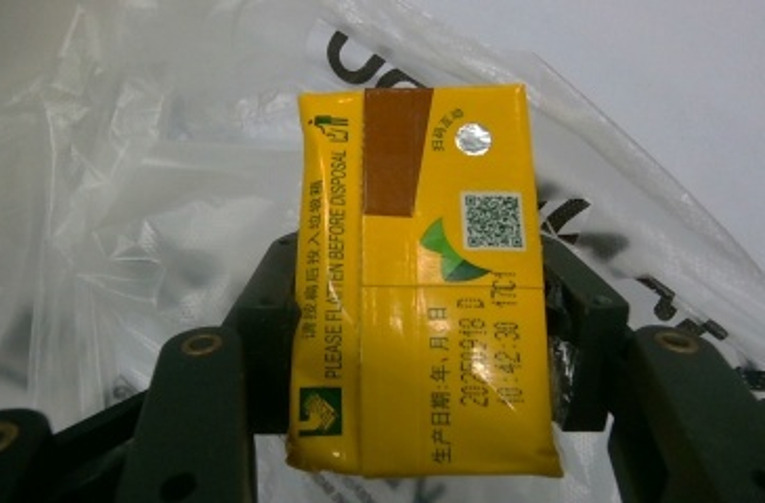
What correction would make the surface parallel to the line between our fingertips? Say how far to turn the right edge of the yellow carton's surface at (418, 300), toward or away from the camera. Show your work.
Normal (right, down, forward): x=-0.04, y=-0.24, z=-0.97
Line between the fingertips: x=1.00, y=0.01, z=0.00
Result: turn it away from the camera by 2 degrees

